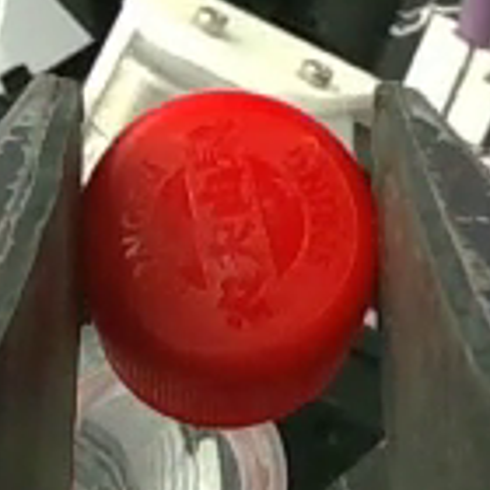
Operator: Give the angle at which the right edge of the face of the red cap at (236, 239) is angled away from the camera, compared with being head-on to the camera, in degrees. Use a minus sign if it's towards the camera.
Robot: 1
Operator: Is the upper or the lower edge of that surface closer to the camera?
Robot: lower
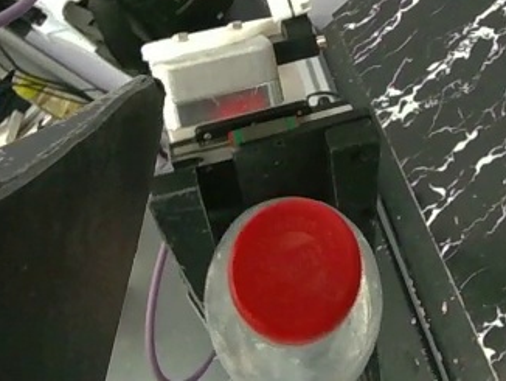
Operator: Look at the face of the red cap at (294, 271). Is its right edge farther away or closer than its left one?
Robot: closer
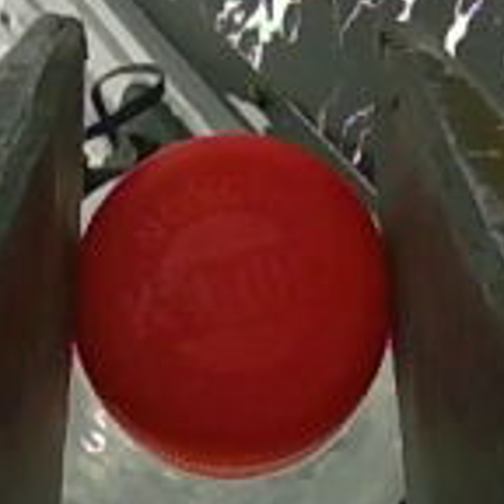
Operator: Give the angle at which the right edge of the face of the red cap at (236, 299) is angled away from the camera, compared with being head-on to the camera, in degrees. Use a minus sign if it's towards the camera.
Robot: 2
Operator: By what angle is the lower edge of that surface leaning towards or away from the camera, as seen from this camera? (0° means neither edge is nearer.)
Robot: 4° towards
